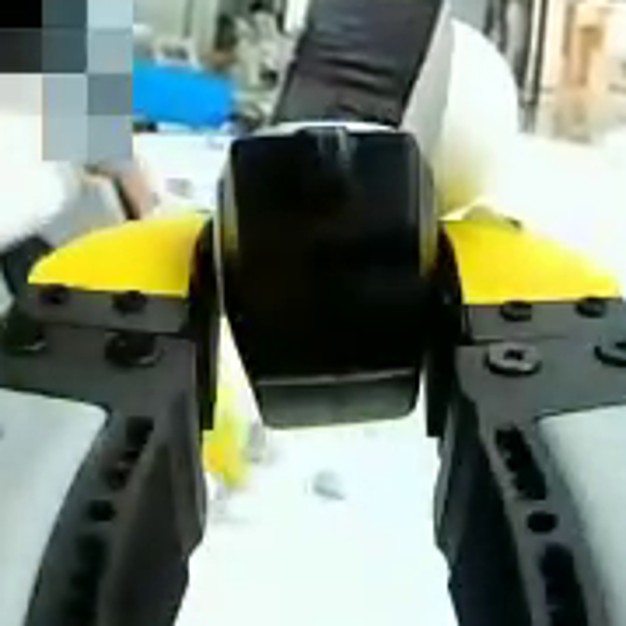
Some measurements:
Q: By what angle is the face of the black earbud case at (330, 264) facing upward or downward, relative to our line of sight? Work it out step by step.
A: Normal (right, down, forward): (-0.06, 0.33, -0.94)
Result: 16 degrees down
